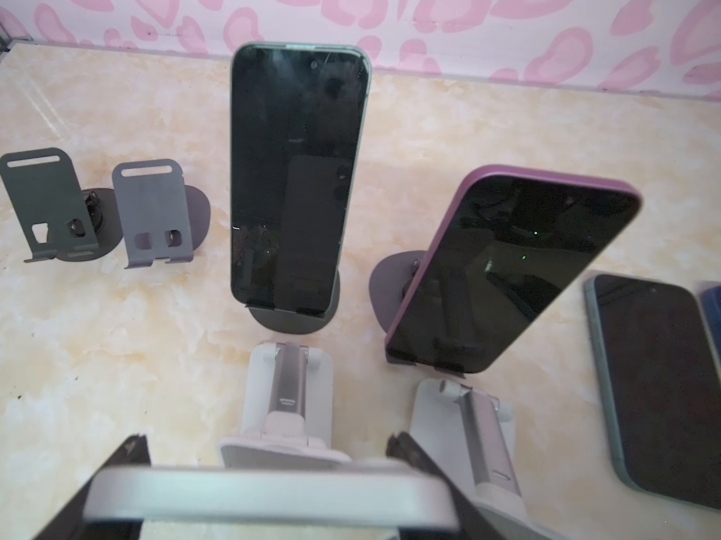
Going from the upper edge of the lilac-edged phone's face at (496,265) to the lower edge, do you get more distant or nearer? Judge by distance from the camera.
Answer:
more distant
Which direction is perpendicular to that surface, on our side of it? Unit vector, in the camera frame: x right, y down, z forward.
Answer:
[-0.03, 0.69, -0.72]
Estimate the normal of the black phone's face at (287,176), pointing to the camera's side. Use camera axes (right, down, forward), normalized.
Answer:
[0.06, 0.47, -0.88]
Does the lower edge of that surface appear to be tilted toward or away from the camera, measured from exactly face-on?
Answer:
away from the camera
